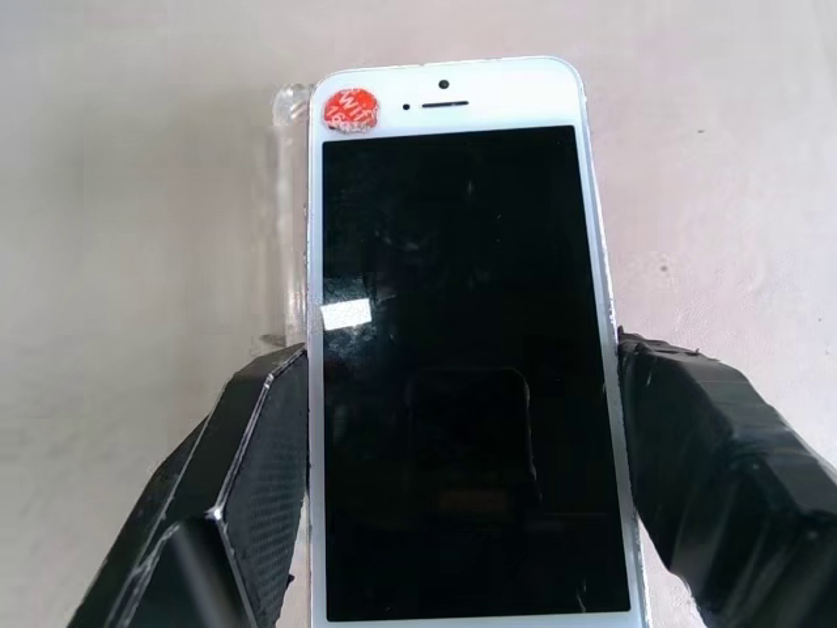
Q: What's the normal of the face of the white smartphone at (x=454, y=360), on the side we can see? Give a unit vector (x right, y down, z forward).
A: [-0.05, -0.28, -0.96]
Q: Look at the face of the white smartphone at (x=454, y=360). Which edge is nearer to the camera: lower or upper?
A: The lower edge
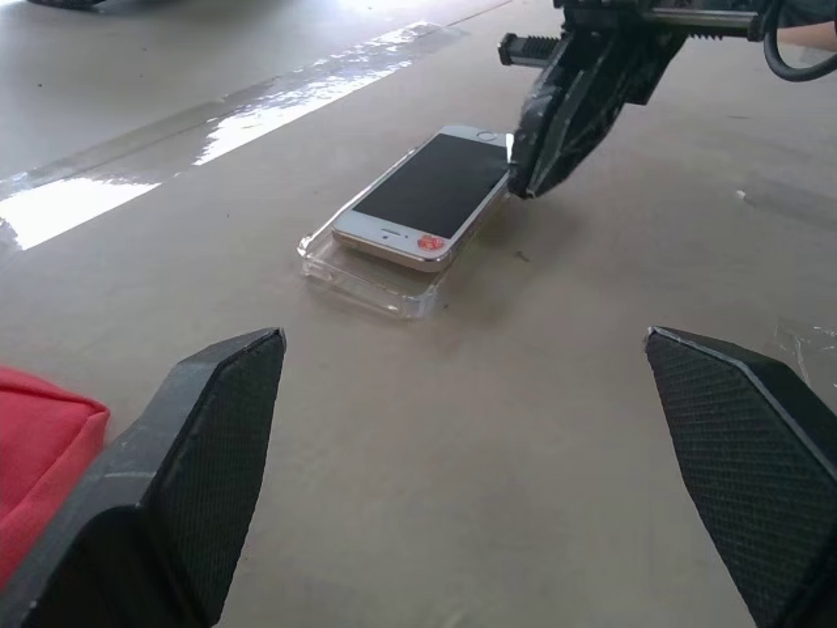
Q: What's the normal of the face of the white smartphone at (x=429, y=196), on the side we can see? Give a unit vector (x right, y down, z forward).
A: [0.02, -0.68, -0.73]
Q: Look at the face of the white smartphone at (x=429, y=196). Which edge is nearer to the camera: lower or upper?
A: The lower edge
